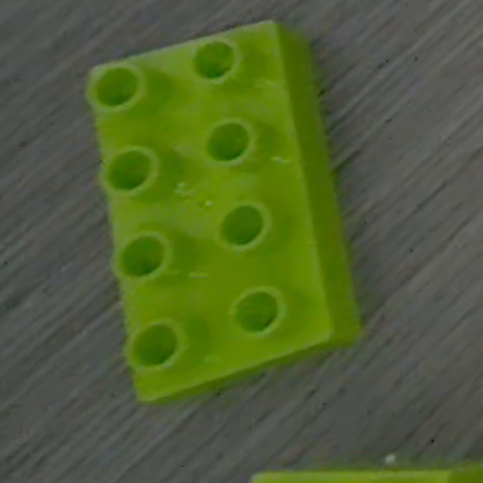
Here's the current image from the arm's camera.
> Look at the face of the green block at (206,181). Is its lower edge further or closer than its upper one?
Closer
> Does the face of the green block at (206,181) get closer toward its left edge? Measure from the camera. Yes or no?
No
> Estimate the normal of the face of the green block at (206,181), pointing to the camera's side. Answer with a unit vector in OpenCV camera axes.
[-0.56, -0.09, -0.82]
